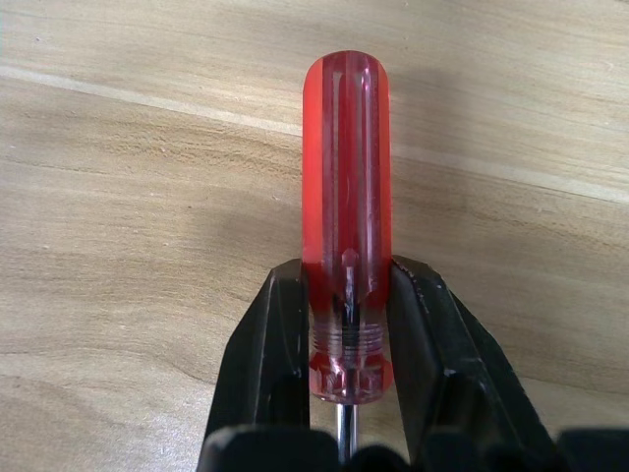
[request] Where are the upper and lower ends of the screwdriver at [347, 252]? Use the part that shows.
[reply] [345, 51] and [348, 461]
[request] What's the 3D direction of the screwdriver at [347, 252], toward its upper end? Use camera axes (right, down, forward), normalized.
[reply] (-0.01, -1.00, 0.02)
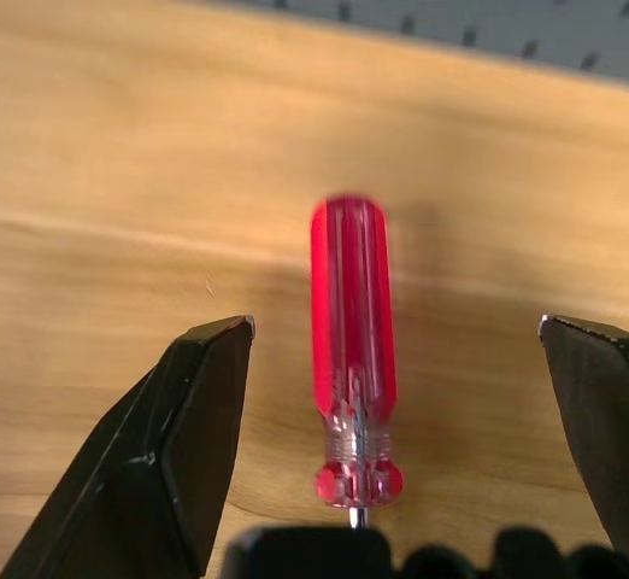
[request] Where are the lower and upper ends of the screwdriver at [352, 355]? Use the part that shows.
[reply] [357, 527] and [347, 195]
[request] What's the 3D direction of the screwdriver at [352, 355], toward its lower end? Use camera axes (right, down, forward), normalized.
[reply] (0.01, 0.96, -0.29)
